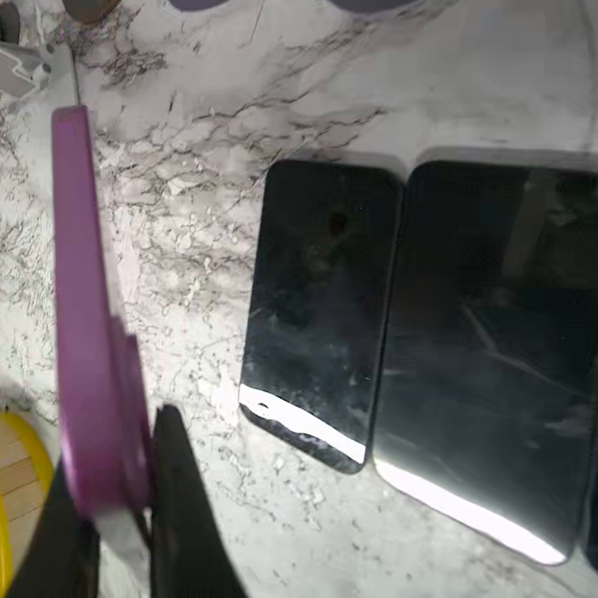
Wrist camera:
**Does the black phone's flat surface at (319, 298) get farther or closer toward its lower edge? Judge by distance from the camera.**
Farther.

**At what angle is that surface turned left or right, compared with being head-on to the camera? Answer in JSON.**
{"direction": "left", "degrees": 20}

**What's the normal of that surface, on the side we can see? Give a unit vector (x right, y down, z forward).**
(-0.38, 0.14, -0.92)

